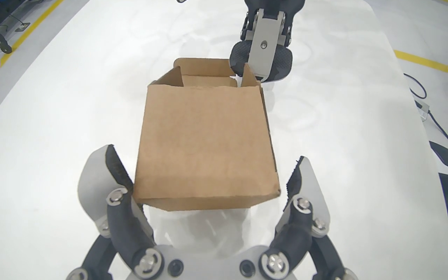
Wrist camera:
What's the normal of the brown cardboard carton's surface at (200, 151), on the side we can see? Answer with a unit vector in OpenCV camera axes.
x=0.12, y=-0.46, z=-0.88
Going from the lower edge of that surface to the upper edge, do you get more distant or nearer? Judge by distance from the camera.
more distant
